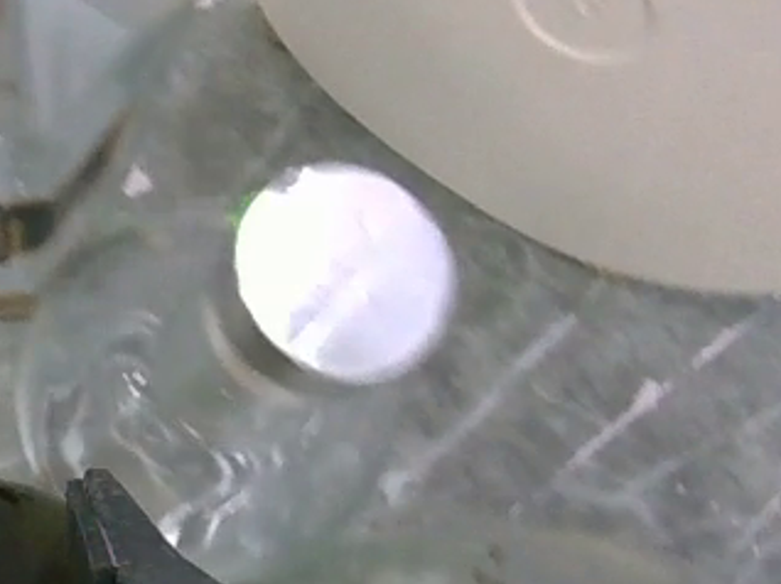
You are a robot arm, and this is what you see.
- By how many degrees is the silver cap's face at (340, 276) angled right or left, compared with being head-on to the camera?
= 16° right
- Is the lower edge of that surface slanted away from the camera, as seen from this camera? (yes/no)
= no
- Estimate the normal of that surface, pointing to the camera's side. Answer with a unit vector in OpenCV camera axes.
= (0.31, -0.23, -0.92)
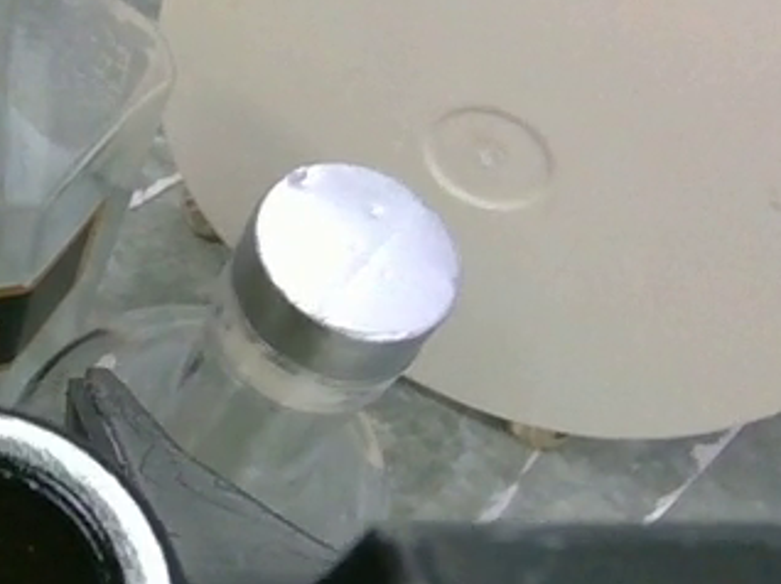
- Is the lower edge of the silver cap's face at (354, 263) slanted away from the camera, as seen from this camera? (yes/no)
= no
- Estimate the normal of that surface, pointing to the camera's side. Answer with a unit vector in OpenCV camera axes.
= (0.35, -0.51, -0.79)
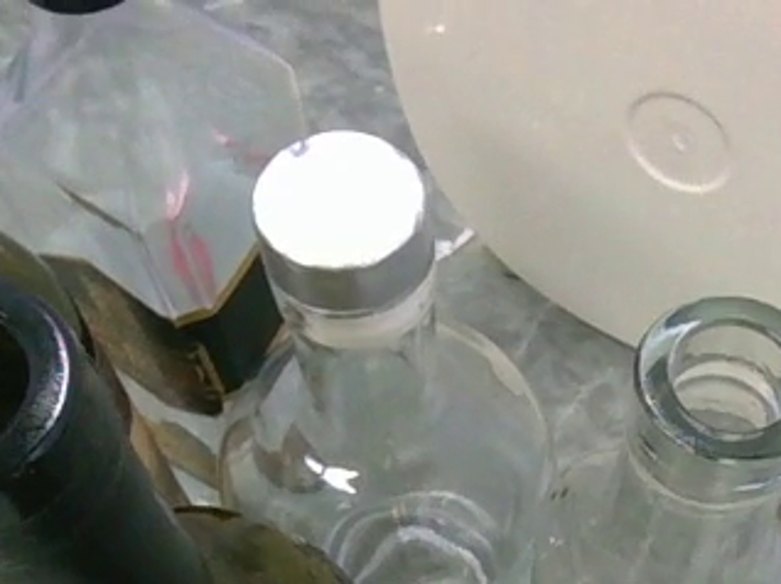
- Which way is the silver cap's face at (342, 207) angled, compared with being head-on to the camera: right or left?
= left
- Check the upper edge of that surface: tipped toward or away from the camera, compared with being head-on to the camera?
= away from the camera
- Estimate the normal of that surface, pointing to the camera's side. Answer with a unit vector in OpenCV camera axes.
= (-0.09, -0.58, -0.81)
